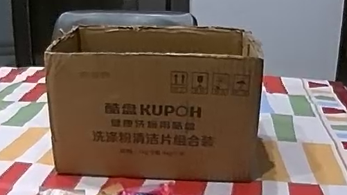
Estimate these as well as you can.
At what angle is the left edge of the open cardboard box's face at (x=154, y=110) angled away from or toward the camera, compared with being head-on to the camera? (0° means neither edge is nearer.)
7 degrees away
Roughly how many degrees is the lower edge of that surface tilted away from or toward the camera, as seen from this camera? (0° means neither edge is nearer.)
24 degrees away
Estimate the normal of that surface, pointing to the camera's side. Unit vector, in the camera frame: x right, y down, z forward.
(-0.07, 0.37, -0.92)
